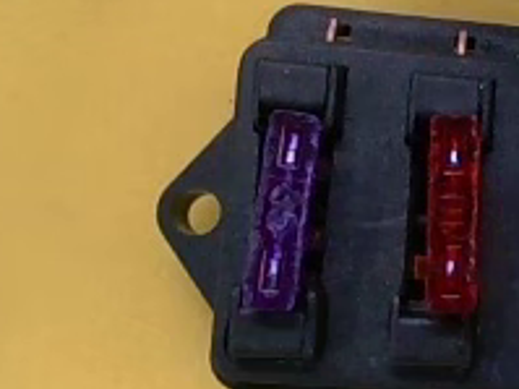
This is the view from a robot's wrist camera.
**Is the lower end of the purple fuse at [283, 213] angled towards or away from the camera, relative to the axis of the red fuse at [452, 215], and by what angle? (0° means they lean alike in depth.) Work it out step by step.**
Ends: lower [268, 314]; upper [298, 113]
Axis, upper to lower (right, down, forward): x=-0.14, y=0.98, z=-0.12
Other ends: lower [448, 314]; upper [457, 117]
Other axis, upper to lower: x=-0.05, y=1.00, z=-0.05
Result: 4 degrees towards the camera

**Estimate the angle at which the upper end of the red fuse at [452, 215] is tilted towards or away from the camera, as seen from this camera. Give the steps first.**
Ends: upper [457, 117]; lower [448, 314]
Axis, lower to upper (right, down, forward): x=0.05, y=-1.00, z=0.05
Result: 2 degrees away from the camera

